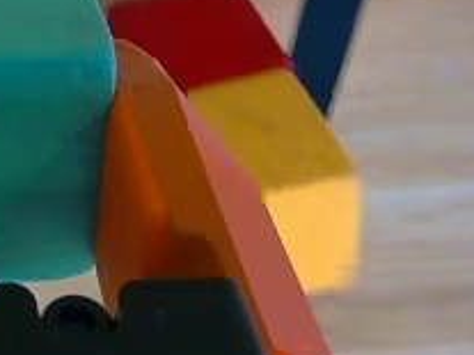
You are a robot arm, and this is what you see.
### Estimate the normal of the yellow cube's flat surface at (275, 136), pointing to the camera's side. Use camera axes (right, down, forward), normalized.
(0.07, -0.65, -0.75)

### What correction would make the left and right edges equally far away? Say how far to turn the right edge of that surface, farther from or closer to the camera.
turn it closer to the camera by 7°

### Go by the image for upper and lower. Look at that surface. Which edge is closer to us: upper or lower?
lower

